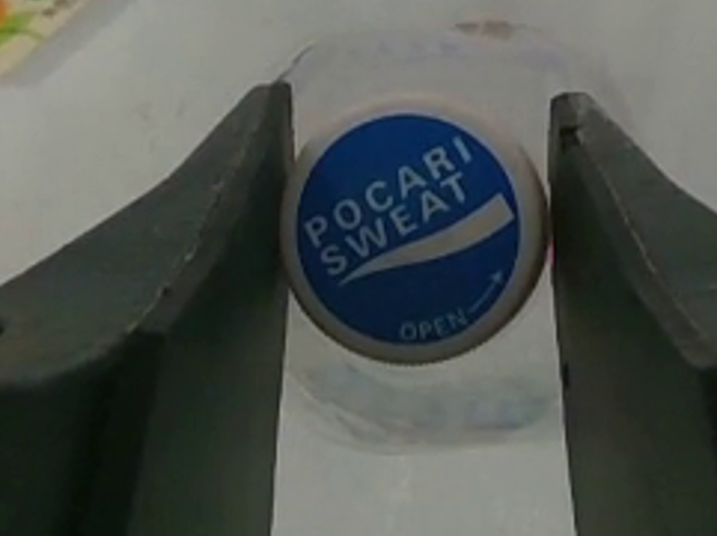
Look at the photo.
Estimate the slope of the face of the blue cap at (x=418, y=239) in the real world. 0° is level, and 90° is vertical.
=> 7 degrees.
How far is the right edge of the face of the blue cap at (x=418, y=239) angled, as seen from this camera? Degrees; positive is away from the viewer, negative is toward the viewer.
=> -4
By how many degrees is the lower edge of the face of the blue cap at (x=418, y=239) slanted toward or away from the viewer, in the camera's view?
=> Away from the viewer by 2 degrees.
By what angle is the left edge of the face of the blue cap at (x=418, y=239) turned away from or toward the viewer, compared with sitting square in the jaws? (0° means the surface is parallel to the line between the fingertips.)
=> Away from the viewer by 2 degrees.
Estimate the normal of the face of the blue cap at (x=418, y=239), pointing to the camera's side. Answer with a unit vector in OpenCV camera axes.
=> [-0.11, 0.06, -0.99]
